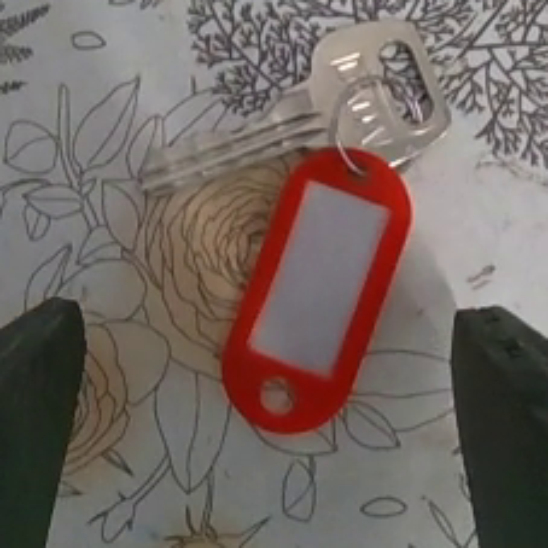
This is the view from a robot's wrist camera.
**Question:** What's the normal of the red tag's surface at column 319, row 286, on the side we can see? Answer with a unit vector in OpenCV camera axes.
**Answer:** (-0.02, 0.03, -1.00)

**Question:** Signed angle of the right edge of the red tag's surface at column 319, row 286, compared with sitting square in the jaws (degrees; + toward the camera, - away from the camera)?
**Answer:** 1

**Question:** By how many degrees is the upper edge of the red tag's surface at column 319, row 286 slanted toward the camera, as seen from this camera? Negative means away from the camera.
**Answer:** 3

